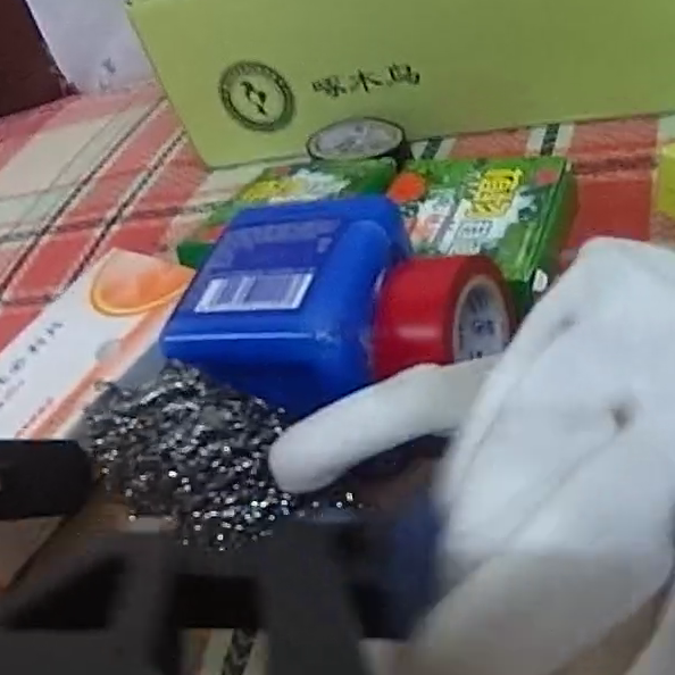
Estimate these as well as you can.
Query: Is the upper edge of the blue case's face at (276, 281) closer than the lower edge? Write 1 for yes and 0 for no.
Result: 0
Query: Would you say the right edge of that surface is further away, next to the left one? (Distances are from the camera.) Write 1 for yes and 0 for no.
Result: 0
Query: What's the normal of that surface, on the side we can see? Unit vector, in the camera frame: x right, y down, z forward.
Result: x=-0.35, y=-0.69, z=-0.63
